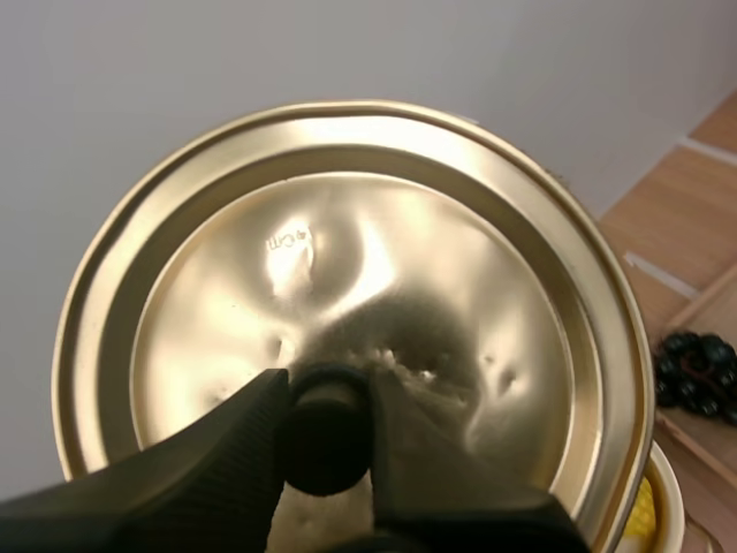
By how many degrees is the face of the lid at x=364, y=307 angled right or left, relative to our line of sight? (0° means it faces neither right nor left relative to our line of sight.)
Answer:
4° left.
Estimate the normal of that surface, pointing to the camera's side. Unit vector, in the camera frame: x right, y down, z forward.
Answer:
x=-0.06, y=-0.05, z=-1.00
